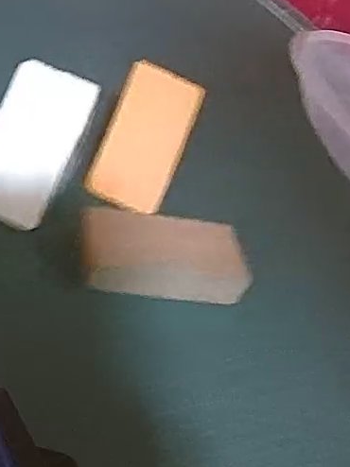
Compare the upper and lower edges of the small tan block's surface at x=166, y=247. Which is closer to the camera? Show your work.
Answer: Normal (right, down, forward): [0.35, -0.69, -0.63]
Result: The lower edge
